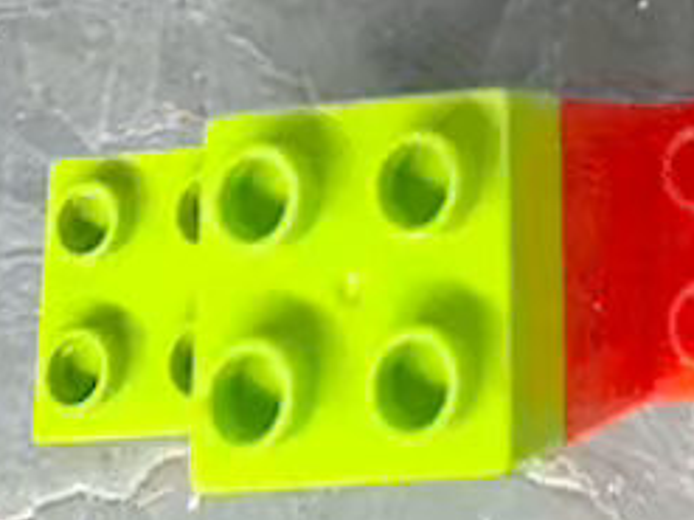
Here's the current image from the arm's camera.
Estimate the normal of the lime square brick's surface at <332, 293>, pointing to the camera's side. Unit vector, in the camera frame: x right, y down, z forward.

[-0.45, 0.06, -0.89]

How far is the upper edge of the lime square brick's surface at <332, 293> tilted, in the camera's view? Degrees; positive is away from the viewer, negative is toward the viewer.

-5

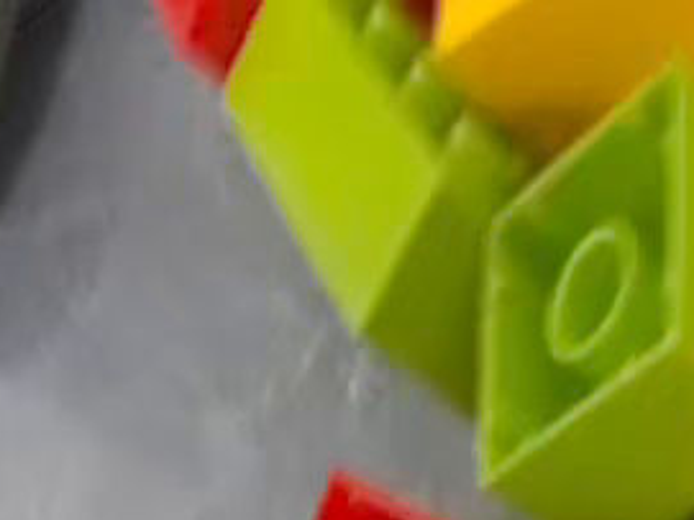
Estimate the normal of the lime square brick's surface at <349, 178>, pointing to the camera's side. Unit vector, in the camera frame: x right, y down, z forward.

[-0.79, -0.45, -0.42]

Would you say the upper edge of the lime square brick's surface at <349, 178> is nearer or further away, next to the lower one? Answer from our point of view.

further away

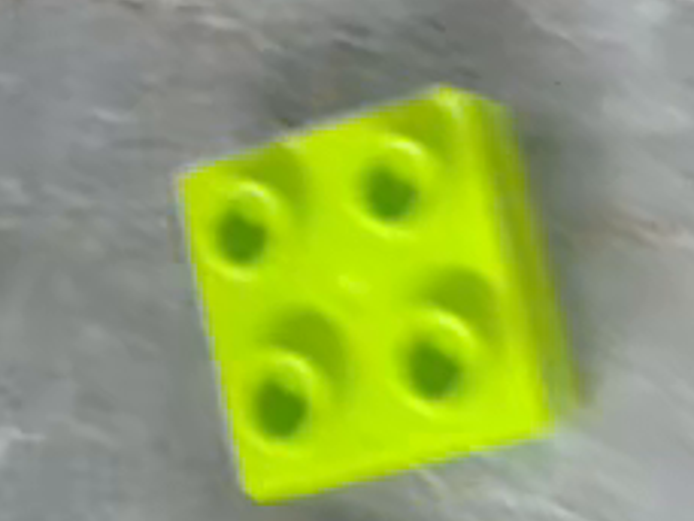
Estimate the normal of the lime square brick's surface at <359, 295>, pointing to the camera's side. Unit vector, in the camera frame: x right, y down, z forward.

[-0.30, -0.02, -0.95]

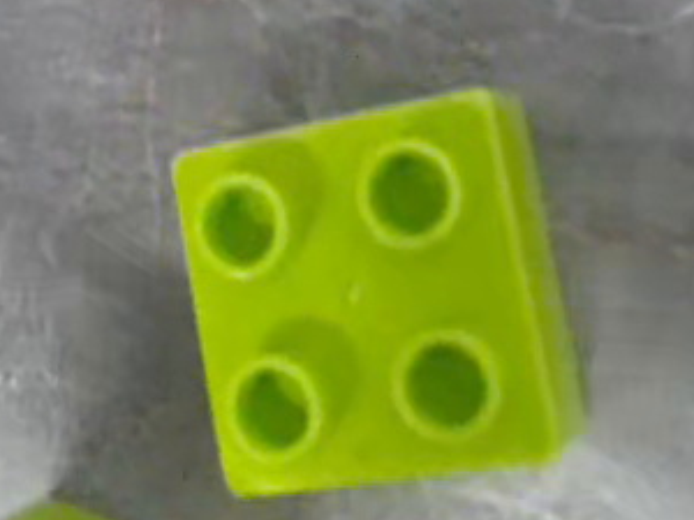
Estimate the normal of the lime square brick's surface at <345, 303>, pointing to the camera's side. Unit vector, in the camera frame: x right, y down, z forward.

[-0.25, 0.06, -0.97]

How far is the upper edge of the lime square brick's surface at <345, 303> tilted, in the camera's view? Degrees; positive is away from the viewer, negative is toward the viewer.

-5

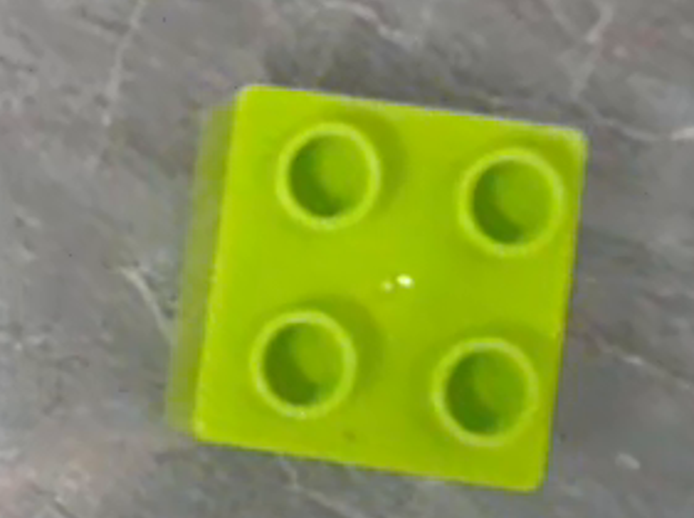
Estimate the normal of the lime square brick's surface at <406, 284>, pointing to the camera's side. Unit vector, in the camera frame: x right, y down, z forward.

[0.24, -0.04, -0.97]

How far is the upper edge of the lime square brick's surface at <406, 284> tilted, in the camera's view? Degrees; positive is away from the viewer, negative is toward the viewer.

1

